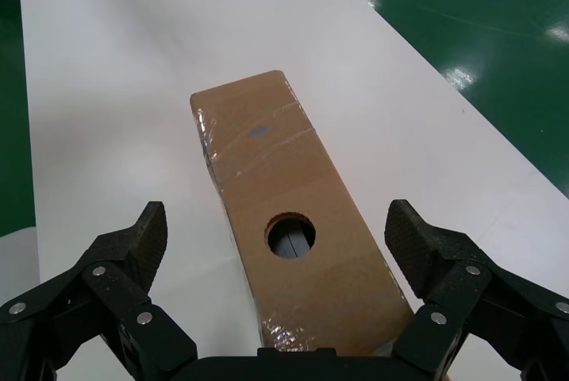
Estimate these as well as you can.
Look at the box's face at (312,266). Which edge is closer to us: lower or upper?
Lower.
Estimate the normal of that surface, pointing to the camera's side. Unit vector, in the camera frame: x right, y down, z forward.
(0.00, -0.44, -0.90)
